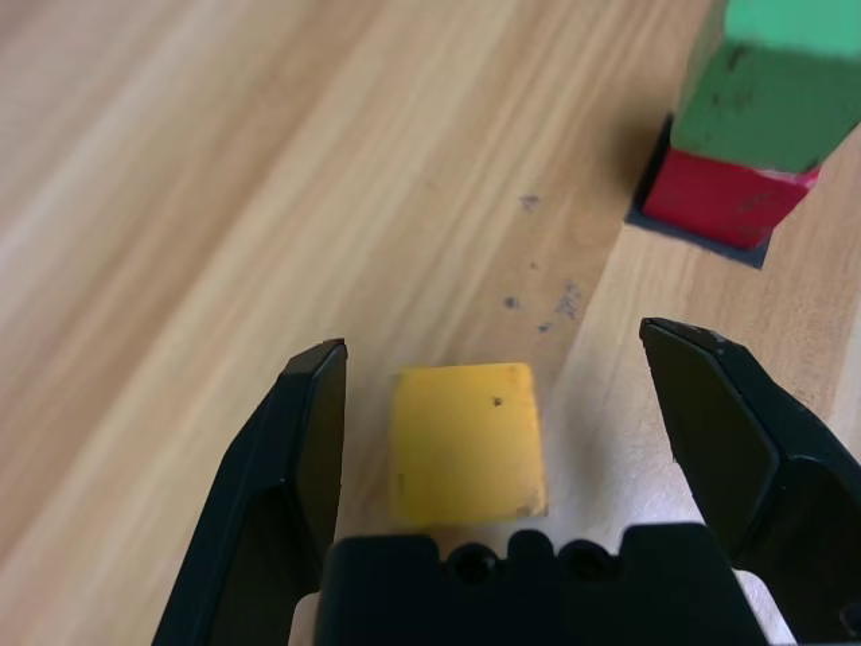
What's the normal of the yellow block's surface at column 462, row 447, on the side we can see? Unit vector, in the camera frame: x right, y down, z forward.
(-0.08, -0.35, -0.93)
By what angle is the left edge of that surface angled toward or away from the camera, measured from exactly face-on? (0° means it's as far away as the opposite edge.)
away by 2°
